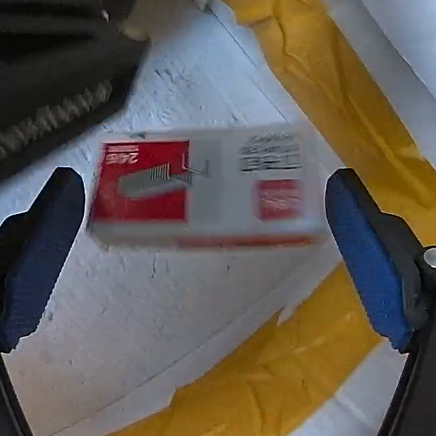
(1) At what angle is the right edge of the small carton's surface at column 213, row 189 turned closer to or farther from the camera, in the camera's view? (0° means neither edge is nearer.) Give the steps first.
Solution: Normal (right, down, forward): x=-0.07, y=-0.19, z=-0.98
Result: Closer by 5 degrees
